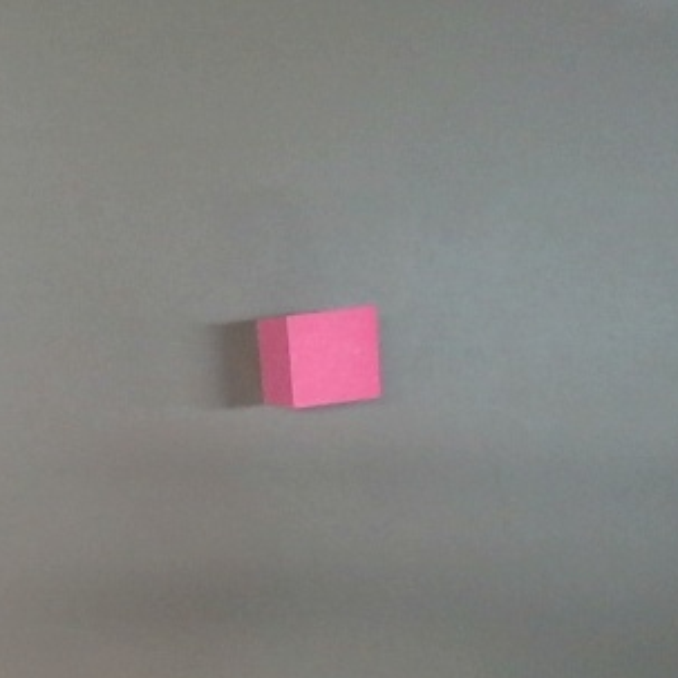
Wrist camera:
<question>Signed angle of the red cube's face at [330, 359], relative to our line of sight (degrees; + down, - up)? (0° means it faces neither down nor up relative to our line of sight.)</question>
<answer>0</answer>
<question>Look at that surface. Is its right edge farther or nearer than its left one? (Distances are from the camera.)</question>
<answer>farther</answer>
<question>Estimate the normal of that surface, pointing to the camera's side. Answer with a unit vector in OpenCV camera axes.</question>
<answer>[0.37, -0.01, -0.93]</answer>
